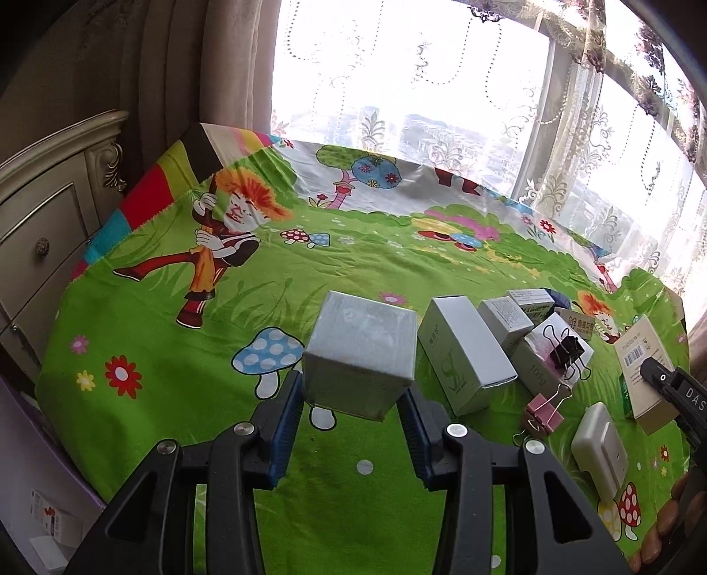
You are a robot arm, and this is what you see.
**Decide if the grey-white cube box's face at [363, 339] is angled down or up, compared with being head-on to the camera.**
Up.

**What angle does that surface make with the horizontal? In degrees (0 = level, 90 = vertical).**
10°.

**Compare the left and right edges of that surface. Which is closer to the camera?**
Left.

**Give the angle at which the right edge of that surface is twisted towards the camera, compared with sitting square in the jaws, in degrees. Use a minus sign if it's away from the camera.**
-8

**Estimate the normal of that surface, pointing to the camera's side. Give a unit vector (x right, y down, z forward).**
(0.17, -0.65, -0.74)

